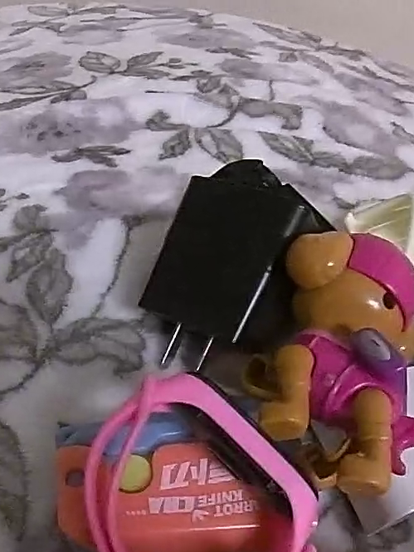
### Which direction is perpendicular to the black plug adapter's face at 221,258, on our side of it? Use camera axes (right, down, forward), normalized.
(-0.36, -0.29, -0.89)

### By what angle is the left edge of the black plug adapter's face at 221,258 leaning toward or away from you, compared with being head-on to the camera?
away by 21 deg

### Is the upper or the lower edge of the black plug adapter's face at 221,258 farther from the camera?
upper

